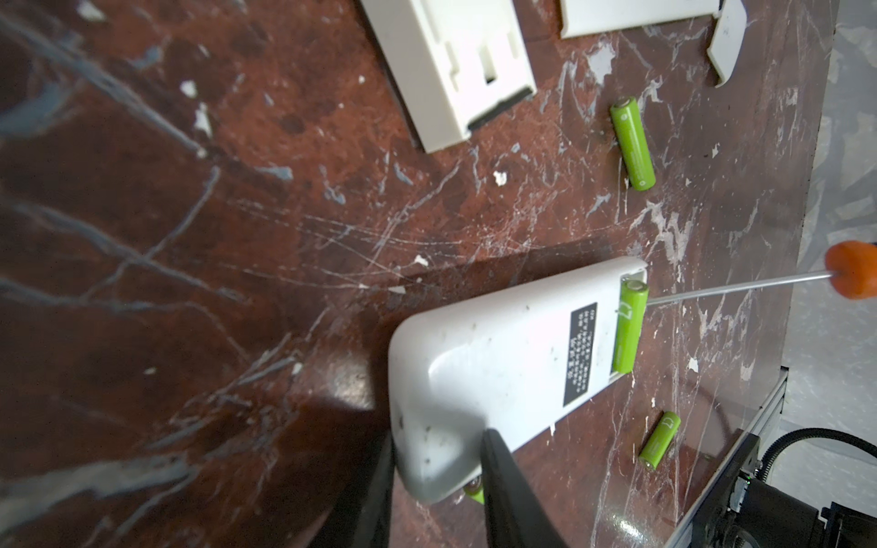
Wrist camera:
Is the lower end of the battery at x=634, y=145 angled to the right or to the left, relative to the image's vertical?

Right

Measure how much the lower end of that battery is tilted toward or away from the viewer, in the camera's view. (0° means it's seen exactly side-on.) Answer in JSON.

{"direction": "away", "degrees": 27}

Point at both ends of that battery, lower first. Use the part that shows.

x=645, y=190 and x=622, y=99

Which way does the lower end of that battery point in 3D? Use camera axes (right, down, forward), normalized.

x=0.54, y=0.69, z=0.48

